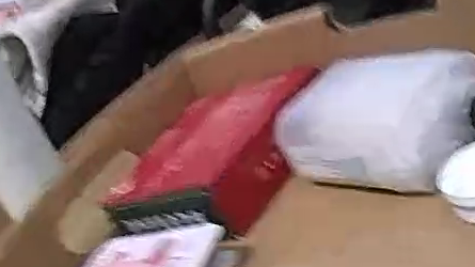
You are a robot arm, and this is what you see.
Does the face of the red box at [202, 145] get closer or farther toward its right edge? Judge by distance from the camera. closer
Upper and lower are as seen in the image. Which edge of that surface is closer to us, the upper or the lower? lower
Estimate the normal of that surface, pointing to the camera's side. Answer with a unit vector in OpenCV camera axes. (-0.48, -0.80, -0.35)
